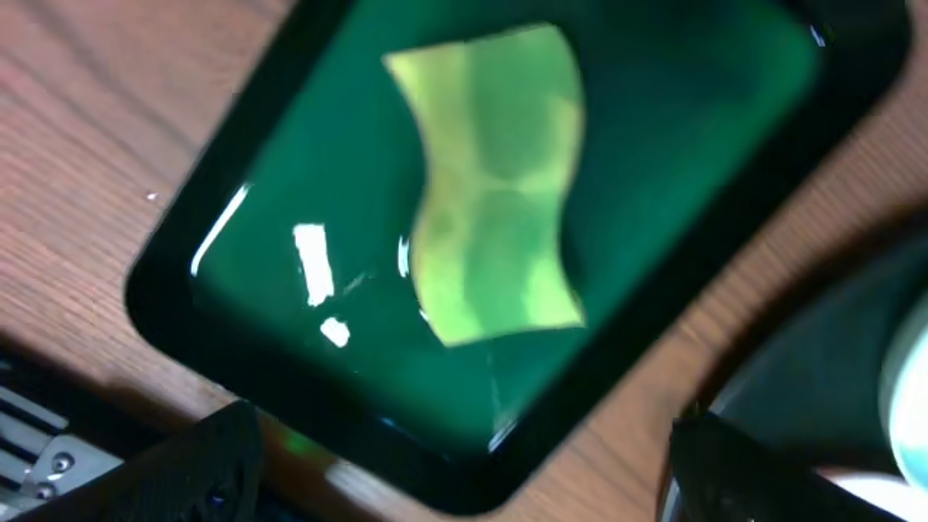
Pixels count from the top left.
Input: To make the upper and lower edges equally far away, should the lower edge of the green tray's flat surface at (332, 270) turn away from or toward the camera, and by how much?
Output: Turn it toward the camera by 17°
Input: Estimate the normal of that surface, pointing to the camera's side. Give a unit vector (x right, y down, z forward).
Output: [0.03, 0.27, -0.96]
